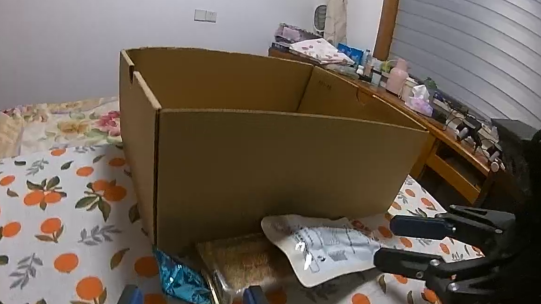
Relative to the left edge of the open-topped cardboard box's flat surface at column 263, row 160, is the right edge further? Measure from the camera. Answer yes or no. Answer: Yes.
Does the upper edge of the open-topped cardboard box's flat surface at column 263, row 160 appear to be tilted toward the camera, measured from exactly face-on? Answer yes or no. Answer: Yes.
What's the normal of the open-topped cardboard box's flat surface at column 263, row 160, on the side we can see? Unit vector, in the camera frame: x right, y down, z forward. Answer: x=0.48, y=0.52, z=-0.70
